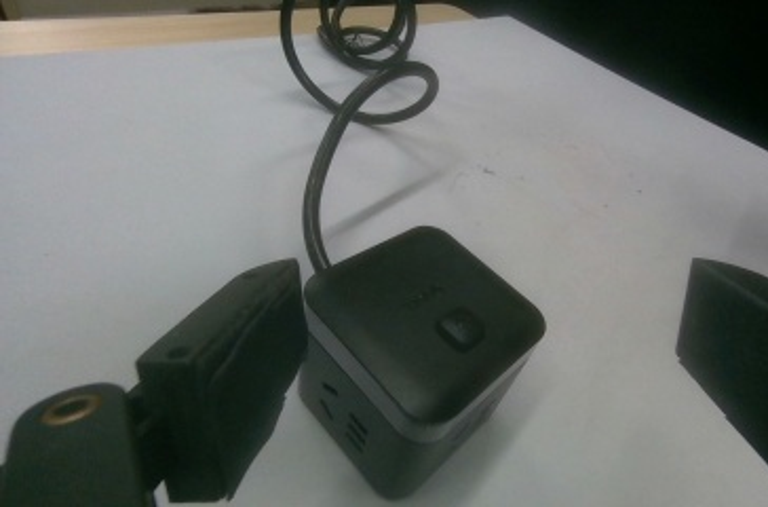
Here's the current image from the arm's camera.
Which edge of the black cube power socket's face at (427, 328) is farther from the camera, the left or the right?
Right.
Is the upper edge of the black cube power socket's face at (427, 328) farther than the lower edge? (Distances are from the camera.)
Yep.
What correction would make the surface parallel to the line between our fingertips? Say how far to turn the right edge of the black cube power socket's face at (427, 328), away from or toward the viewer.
Turn it 14° toward the viewer.
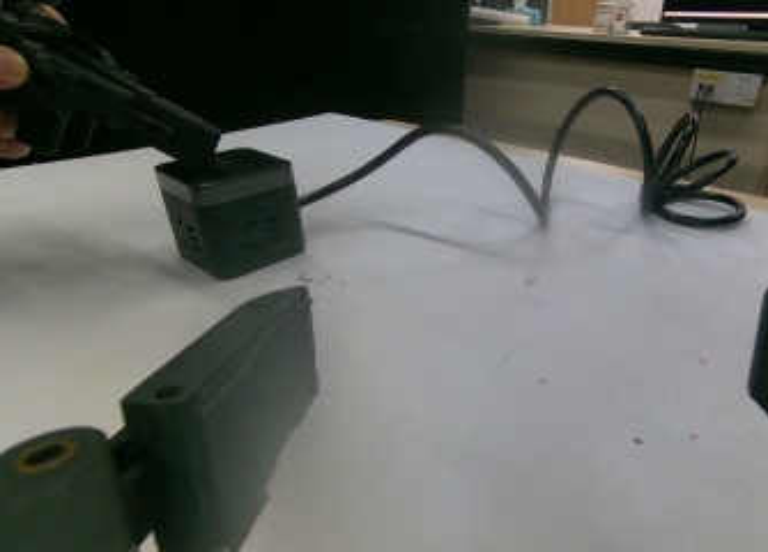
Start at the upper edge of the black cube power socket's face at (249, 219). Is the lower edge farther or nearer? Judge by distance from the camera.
Farther.
